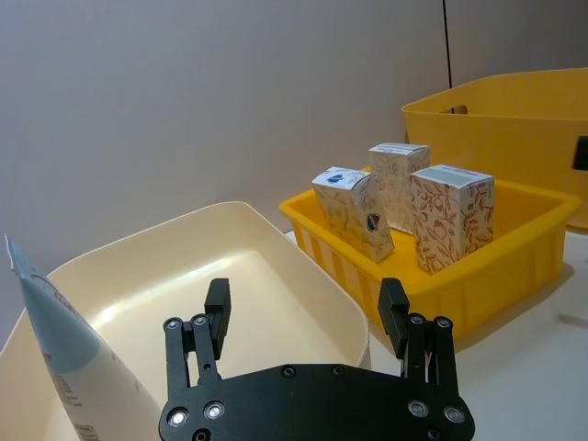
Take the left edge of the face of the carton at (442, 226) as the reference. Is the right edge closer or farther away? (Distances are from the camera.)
Closer.
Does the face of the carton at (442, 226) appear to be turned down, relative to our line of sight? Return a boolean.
True
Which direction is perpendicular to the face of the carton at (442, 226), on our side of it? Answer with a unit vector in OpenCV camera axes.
(-0.90, 0.31, -0.31)
